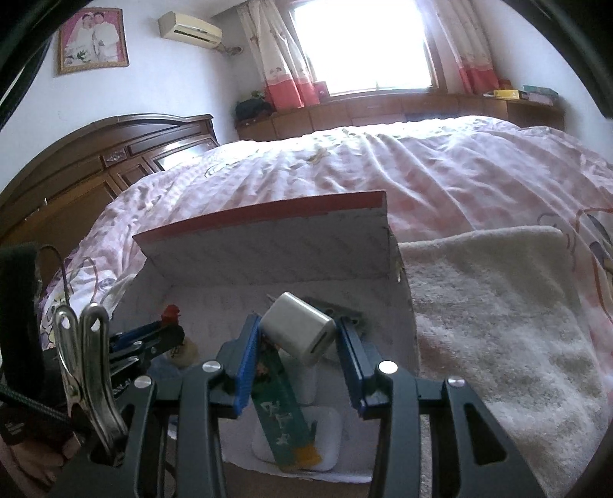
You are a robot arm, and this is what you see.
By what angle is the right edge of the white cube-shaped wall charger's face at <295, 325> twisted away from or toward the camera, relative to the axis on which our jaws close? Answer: 17° toward the camera
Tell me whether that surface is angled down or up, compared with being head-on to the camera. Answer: Up
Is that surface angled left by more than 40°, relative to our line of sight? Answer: No
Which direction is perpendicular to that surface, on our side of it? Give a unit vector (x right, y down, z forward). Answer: (-0.26, -0.57, -0.78)
